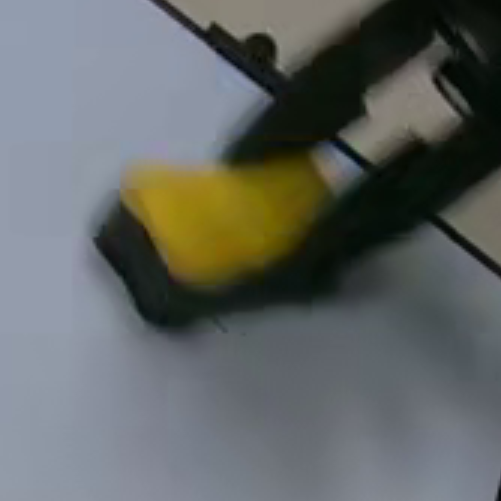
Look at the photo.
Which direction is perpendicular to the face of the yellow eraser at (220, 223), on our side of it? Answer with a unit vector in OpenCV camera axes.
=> (0.49, -0.57, -0.66)
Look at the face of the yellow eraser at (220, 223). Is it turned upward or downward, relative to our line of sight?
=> upward
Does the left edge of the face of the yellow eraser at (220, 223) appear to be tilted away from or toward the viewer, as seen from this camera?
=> toward the viewer
